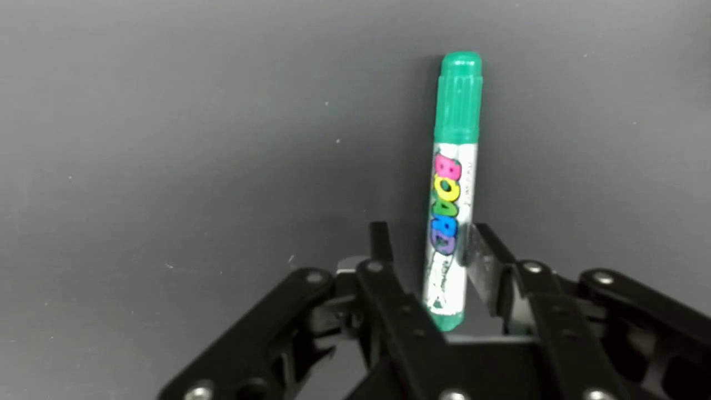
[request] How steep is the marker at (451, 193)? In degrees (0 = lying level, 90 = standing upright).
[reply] 6 degrees
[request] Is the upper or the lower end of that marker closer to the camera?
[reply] the upper end
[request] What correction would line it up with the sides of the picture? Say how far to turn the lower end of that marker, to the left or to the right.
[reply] turn it 5 degrees to the right
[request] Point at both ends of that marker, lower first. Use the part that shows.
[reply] (439, 330) and (464, 52)
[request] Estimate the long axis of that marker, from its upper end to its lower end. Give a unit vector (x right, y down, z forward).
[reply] (-0.03, 0.97, 0.24)
